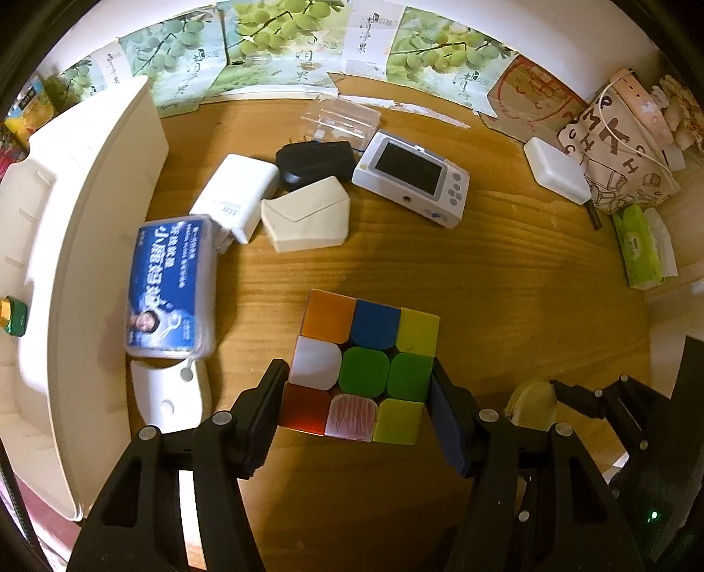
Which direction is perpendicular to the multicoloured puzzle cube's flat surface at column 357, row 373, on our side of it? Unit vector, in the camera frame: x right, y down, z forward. x=0.13, y=-0.25, z=-0.96
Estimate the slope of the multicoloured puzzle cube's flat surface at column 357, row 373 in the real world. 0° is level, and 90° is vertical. 2 degrees.
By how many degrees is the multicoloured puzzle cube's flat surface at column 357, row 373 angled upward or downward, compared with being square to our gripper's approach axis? 28 degrees up.
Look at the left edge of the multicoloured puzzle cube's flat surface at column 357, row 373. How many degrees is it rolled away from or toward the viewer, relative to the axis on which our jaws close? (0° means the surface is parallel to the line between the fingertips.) 7 degrees toward.
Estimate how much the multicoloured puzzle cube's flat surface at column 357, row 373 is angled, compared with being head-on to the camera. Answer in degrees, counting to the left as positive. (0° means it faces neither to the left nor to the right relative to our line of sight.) -9
